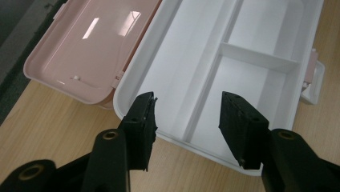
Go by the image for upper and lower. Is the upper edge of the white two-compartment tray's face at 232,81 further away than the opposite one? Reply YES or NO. YES
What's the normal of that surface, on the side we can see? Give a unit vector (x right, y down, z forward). (-0.14, -0.29, -0.95)
